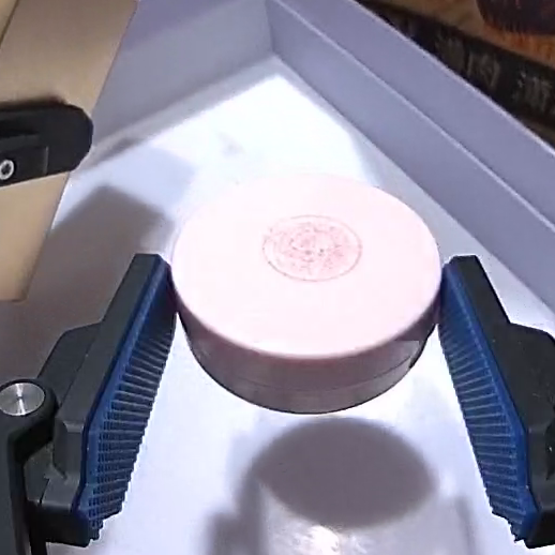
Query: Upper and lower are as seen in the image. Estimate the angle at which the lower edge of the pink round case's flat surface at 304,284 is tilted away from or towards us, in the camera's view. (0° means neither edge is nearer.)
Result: 38 degrees towards us.
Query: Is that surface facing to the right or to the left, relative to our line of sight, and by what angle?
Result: 0 degrees.
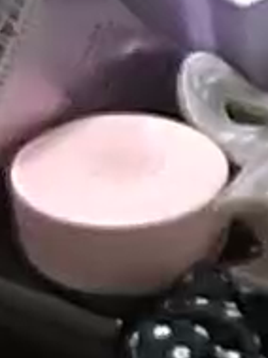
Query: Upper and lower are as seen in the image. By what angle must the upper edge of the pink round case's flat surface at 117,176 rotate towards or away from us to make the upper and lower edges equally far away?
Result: Turn it 58 degrees towards us.
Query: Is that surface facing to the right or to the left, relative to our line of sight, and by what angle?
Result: 5 degrees to the left.
